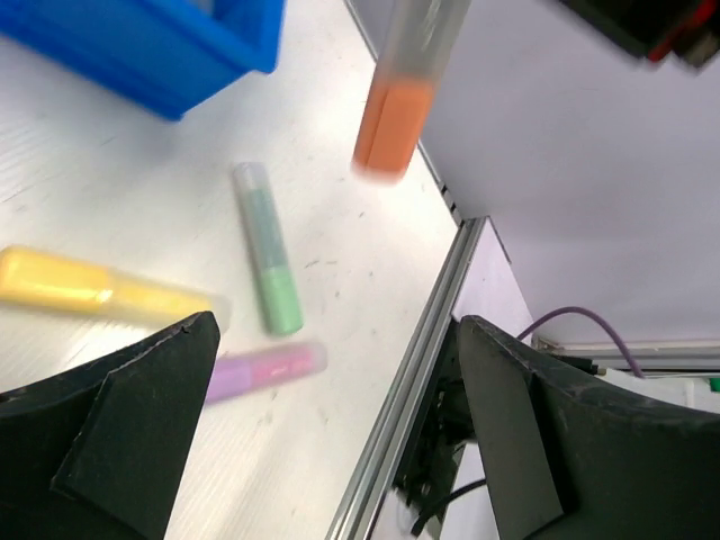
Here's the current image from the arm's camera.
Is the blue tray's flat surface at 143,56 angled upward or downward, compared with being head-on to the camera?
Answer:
Downward
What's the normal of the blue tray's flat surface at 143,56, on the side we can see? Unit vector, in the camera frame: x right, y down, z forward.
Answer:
(-0.07, 0.97, -0.23)
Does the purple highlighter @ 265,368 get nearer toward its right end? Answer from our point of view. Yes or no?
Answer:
No
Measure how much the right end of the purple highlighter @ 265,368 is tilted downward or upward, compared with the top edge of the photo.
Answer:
15 degrees upward
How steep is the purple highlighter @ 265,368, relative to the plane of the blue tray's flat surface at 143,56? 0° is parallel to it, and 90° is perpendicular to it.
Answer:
14 degrees
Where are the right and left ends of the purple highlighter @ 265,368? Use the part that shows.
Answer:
325,352 and 201,385
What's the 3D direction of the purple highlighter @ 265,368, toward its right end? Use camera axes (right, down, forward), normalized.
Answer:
(0.56, -0.02, 0.83)
